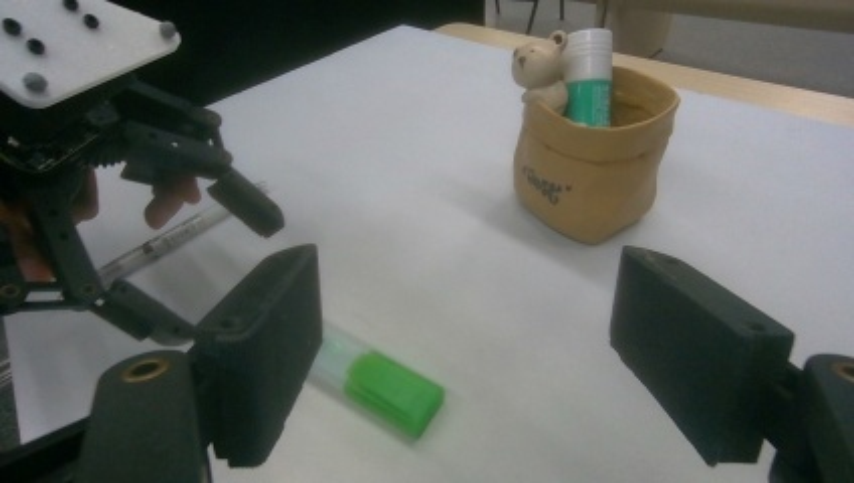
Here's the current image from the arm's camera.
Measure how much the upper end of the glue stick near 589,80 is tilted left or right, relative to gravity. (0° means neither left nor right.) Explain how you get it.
Ends: upper 587,29; lower 590,127
Axis, lower to upper (right, down, forward): (-0.08, -0.99, -0.15)
Up: (-0.11, -0.72, -0.68)
Result: Left by 12 degrees
